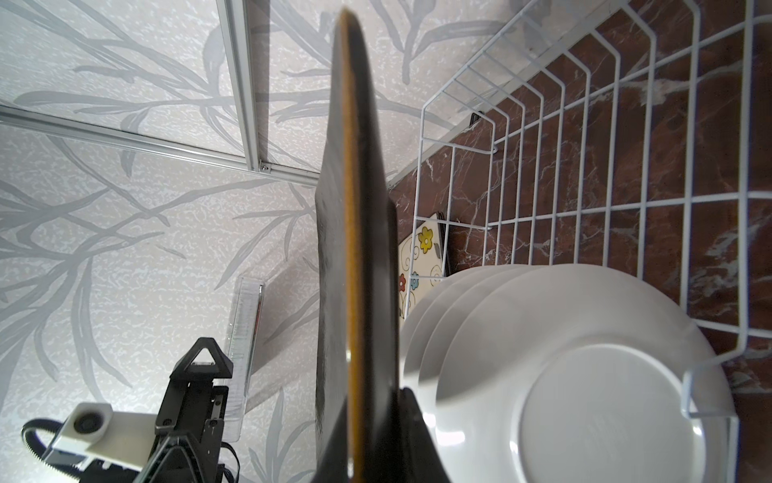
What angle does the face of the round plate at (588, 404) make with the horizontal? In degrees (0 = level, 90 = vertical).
69 degrees
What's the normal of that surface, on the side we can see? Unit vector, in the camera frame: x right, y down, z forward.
x=0.02, y=-0.08, z=-1.00
